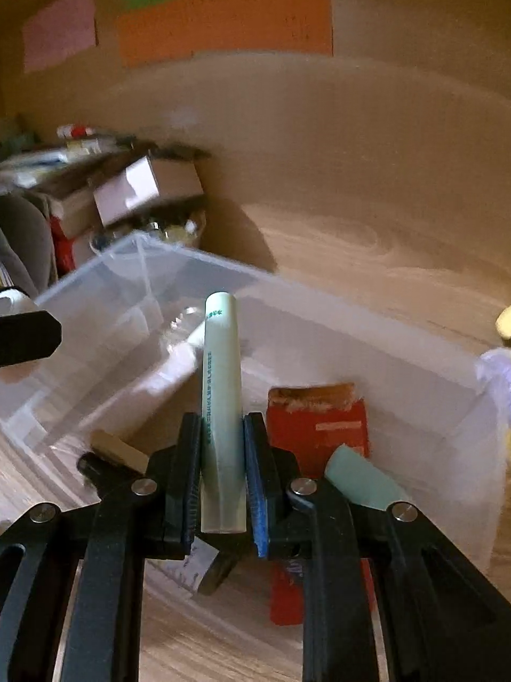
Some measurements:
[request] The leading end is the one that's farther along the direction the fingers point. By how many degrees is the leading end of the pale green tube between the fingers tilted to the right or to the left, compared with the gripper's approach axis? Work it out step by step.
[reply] Ends: upper x=220, y=292; lower x=223, y=532
Axis, lower to upper (right, down, forward): x=-0.08, y=-0.76, z=0.65
Fingers: x=-0.11, y=-0.25, z=0.96
Result: 0°
